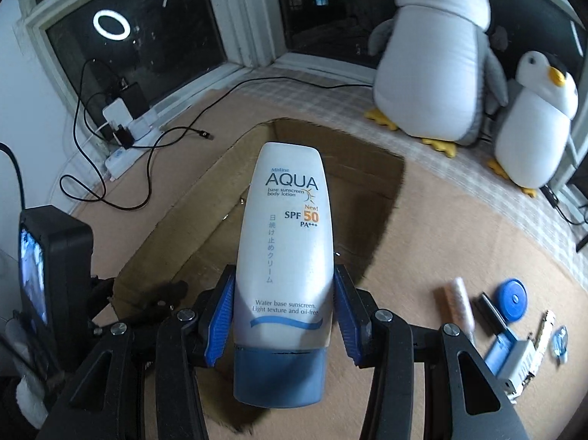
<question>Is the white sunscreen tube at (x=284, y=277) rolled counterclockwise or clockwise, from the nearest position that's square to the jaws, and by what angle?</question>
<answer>CW by 4°.</answer>
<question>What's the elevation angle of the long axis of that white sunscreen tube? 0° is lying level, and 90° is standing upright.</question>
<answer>10°.</answer>
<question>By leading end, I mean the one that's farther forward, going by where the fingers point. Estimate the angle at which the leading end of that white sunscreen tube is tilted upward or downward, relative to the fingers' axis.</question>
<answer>Up by 52°.</answer>
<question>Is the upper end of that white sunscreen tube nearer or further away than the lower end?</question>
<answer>Further away.</answer>
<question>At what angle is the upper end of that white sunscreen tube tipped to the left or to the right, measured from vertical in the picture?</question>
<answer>Right by 3°.</answer>
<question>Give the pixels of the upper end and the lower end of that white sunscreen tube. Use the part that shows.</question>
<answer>(x=291, y=143) and (x=276, y=408)</answer>
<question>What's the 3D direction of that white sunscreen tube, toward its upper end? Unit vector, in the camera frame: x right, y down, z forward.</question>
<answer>x=0.04, y=-0.93, z=0.36</answer>
